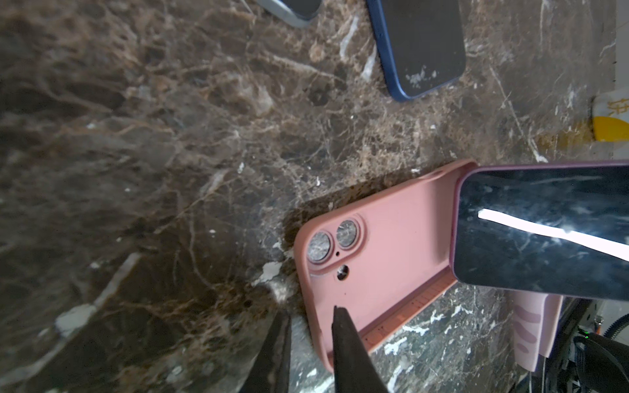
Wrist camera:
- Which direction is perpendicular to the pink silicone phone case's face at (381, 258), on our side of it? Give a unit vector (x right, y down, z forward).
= x=0.47, y=0.08, z=-0.88
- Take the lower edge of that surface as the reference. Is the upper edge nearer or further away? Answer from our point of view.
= nearer
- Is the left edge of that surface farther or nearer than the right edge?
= nearer
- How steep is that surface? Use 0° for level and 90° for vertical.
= 2°
